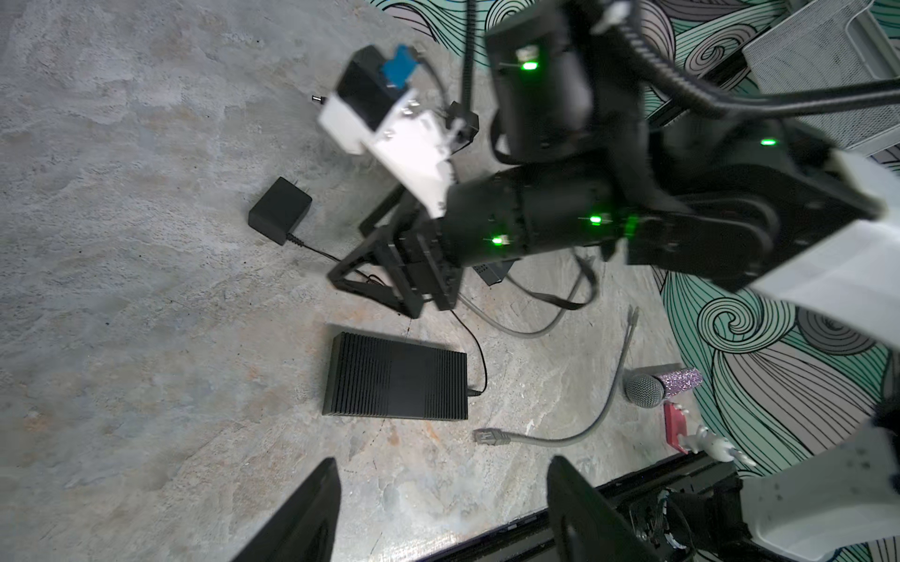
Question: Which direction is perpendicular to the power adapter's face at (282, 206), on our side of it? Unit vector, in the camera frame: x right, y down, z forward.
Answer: (0.57, -0.34, -0.75)

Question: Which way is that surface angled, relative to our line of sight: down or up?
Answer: up

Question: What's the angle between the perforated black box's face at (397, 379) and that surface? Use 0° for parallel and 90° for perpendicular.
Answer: 2 degrees

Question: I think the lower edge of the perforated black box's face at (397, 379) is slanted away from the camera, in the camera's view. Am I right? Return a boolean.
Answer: false

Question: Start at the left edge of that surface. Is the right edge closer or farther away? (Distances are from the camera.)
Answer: farther away

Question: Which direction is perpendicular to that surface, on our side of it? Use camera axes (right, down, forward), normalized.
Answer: (0.53, -0.37, -0.76)

